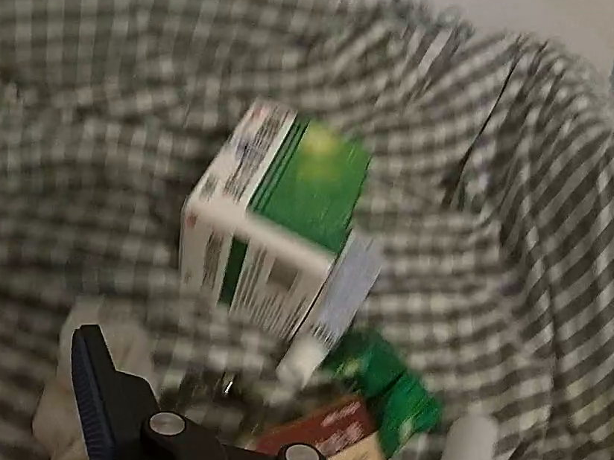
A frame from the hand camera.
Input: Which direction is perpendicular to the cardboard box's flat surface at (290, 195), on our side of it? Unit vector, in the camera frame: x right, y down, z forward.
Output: (0.27, -0.58, -0.77)
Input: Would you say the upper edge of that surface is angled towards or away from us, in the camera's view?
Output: Away from us
